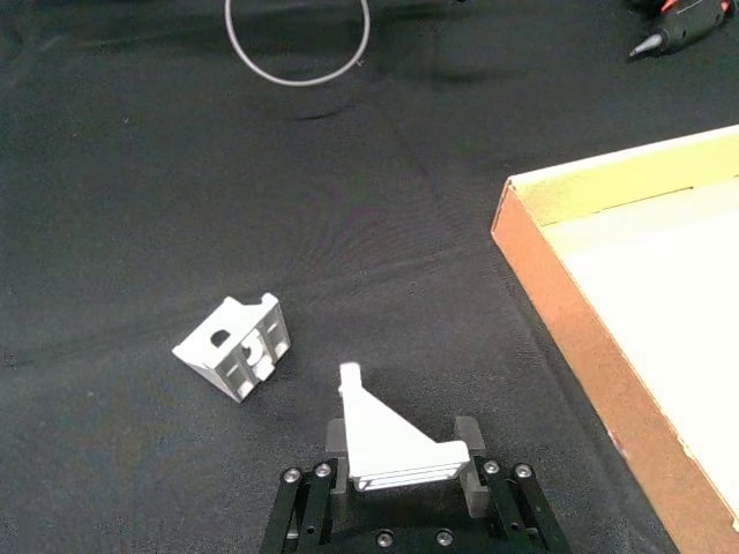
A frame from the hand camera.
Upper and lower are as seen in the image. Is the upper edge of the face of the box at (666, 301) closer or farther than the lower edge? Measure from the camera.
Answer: farther
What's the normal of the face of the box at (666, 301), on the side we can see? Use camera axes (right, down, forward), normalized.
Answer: x=0.00, y=-0.56, z=-0.83
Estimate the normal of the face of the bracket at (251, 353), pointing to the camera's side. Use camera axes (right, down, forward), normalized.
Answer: x=0.81, y=0.48, z=-0.33
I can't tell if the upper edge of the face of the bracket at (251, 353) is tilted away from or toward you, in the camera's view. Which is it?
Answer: toward
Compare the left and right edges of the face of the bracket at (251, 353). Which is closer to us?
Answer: left
